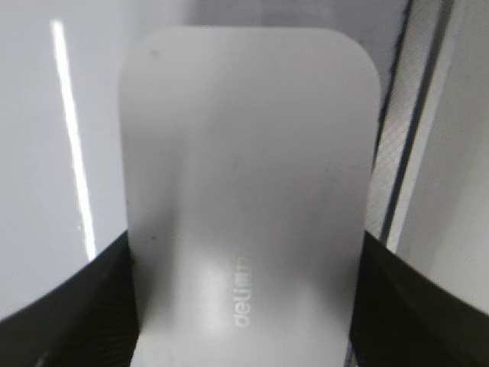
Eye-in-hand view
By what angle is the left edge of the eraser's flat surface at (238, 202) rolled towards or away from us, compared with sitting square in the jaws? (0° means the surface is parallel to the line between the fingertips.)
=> away from us by 4 degrees
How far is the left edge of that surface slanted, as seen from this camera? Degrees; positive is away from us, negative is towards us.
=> 4
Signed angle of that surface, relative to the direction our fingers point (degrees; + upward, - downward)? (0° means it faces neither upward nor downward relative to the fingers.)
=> 10
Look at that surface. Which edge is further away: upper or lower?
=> the lower edge
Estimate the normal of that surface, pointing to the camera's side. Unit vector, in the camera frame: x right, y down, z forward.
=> [-0.05, 0.28, -0.96]
